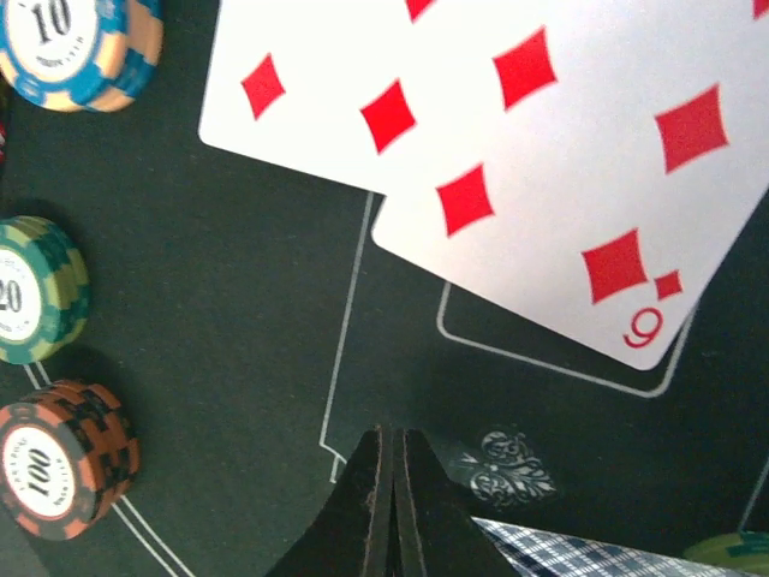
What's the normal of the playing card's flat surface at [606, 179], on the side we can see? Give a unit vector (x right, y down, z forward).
x=-0.30, y=0.16, z=-0.94
